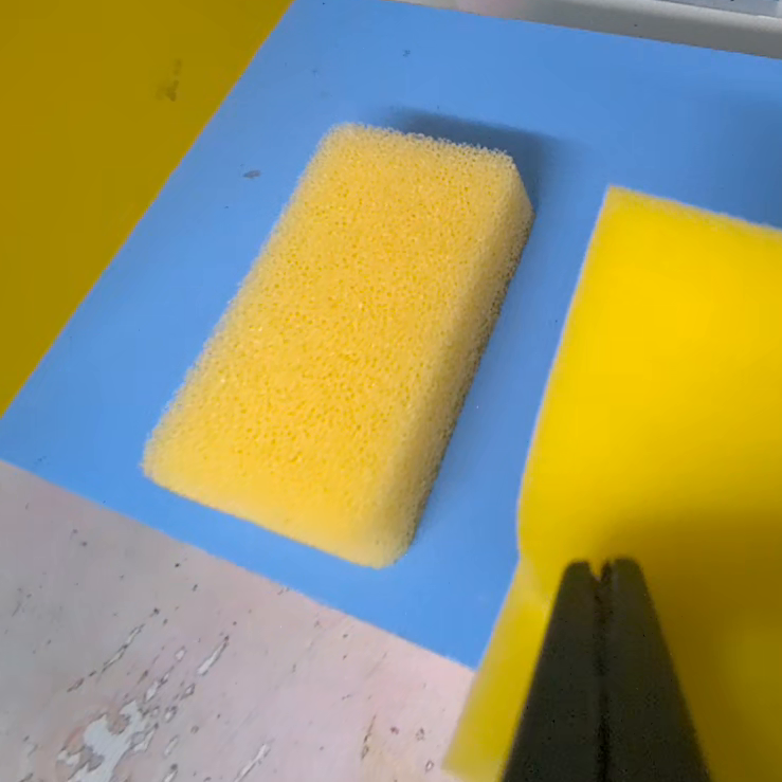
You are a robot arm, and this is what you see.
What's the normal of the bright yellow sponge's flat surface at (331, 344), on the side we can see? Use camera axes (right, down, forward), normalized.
[-0.38, -0.32, -0.87]
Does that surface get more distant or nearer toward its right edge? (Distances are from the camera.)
nearer
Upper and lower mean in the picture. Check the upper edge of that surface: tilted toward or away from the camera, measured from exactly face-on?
away
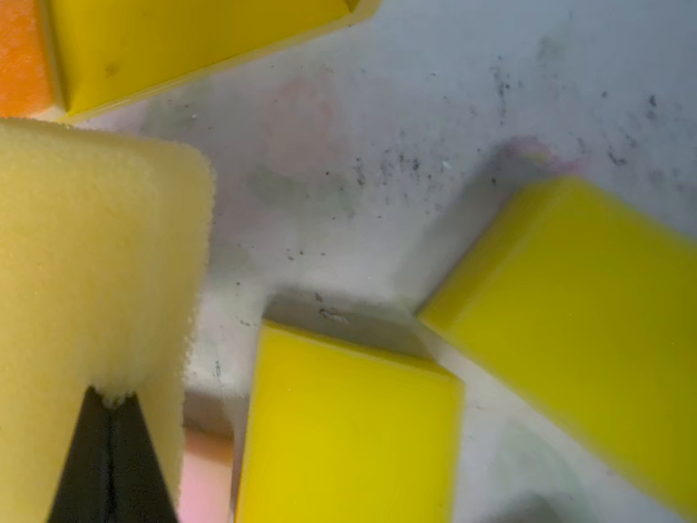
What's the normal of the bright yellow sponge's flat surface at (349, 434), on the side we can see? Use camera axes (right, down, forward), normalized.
[0.21, 0.04, -0.98]
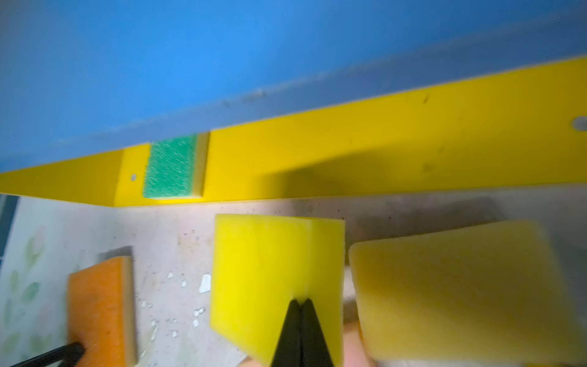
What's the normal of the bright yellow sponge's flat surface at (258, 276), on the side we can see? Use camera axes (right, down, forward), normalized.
[-0.68, -0.15, -0.72]
